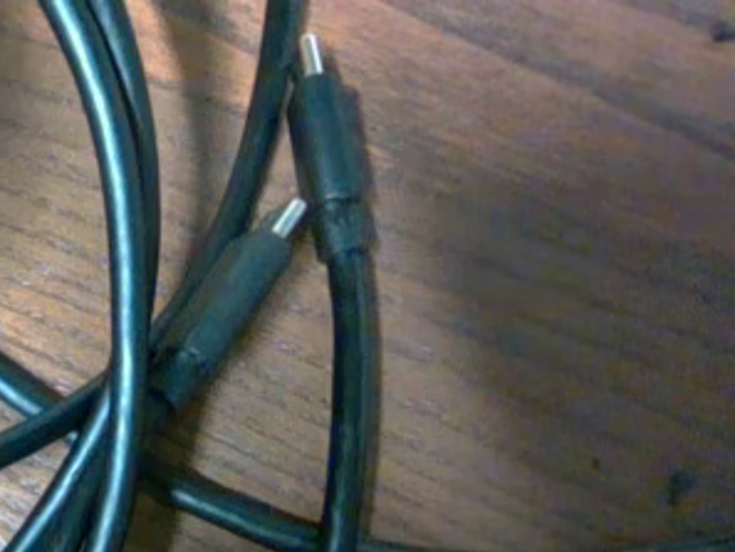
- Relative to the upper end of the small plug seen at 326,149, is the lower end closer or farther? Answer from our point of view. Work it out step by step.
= Ends: lower 347,256; upper 304,36
Axis, upper to lower (right, down, forward): x=0.20, y=0.93, z=-0.30
Result: closer
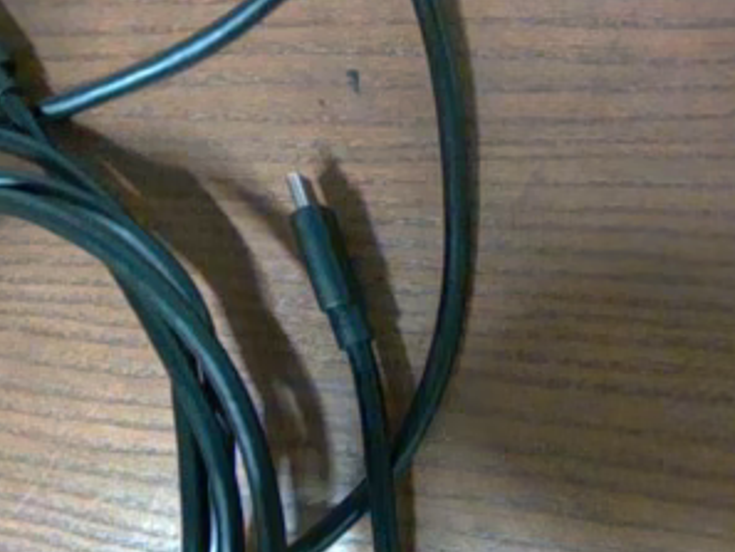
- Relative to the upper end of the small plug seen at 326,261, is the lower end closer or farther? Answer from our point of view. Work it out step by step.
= Ends: lower 358,347; upper 294,173
Axis, upper to lower (right, down, forward): x=0.34, y=0.90, z=-0.28
Result: closer
